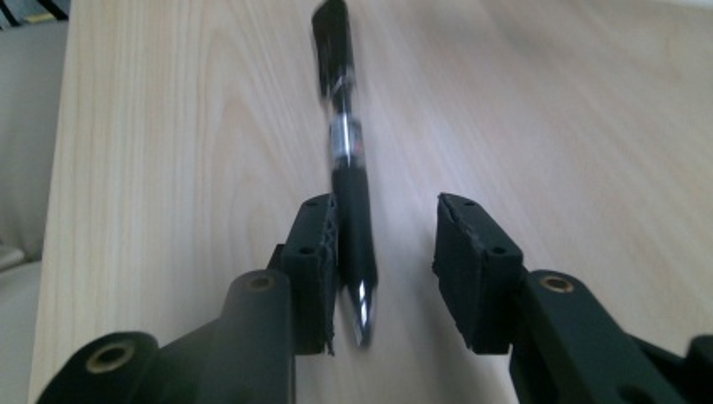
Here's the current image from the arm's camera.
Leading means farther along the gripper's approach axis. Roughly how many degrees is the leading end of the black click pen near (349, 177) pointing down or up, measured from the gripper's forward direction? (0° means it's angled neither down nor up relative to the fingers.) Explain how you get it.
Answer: Ends: upper (329, 0); lower (368, 345)
Axis, lower to upper (right, down, forward): [-0.11, -0.90, 0.42]
Fingers: [-0.01, -0.31, 0.95]
Result: 47 degrees up
